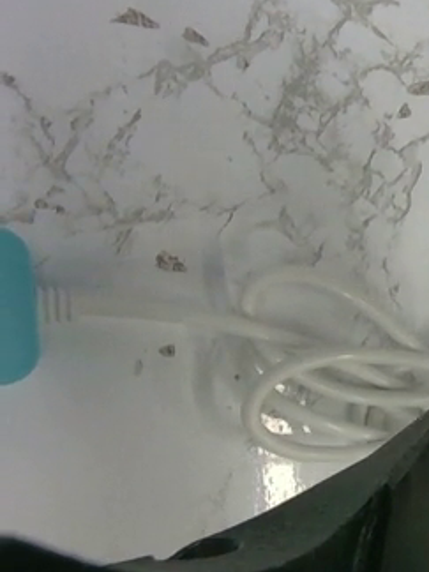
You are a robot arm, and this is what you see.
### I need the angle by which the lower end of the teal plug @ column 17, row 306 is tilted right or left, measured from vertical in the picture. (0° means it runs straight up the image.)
2 deg right

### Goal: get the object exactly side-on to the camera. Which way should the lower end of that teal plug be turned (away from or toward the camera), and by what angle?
Turn it 3 deg away from the camera

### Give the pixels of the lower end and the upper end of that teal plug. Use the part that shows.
column 20, row 383 and column 14, row 229

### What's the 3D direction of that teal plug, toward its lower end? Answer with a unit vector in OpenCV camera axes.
x=0.02, y=1.00, z=-0.08

